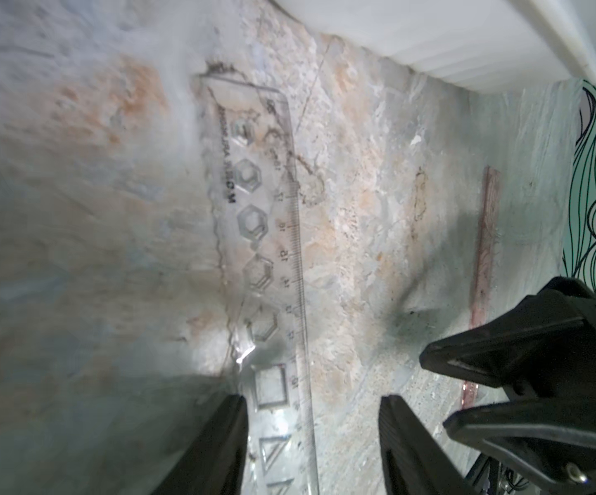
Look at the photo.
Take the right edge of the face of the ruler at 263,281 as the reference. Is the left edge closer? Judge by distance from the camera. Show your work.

Normal (right, down, forward): [0.61, 0.10, -0.79]
Result: Yes

